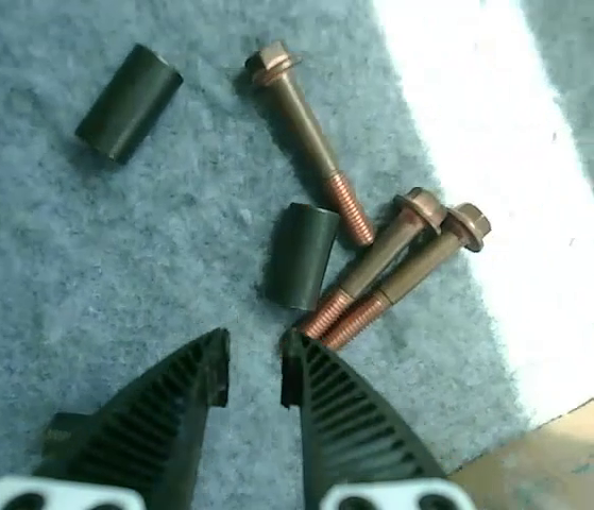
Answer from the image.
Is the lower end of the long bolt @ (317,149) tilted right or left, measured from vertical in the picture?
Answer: Right.
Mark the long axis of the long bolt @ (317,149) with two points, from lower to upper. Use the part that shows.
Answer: (369,244) and (263,48)
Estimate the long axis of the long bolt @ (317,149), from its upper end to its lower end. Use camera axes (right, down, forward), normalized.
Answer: (0.49, 0.83, 0.28)
